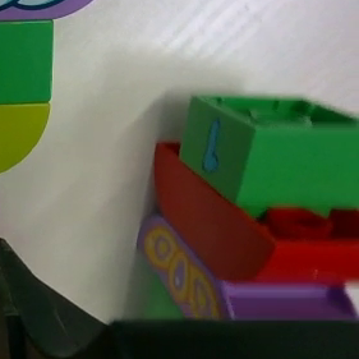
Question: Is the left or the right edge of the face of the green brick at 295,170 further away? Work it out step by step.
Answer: Normal (right, down, forward): [0.35, 0.35, -0.87]
Result: Right.

